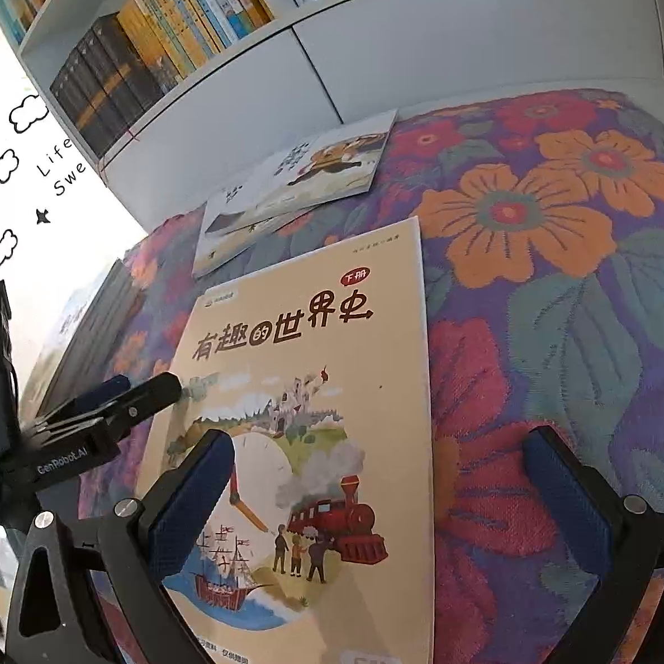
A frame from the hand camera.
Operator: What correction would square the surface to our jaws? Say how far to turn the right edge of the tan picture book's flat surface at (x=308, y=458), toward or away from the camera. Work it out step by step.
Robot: Normal (right, down, forward): x=-0.47, y=-0.56, z=-0.69
Line between the fingertips: x=0.99, y=0.00, z=-0.13
Result: Turn it 22 deg away from the camera
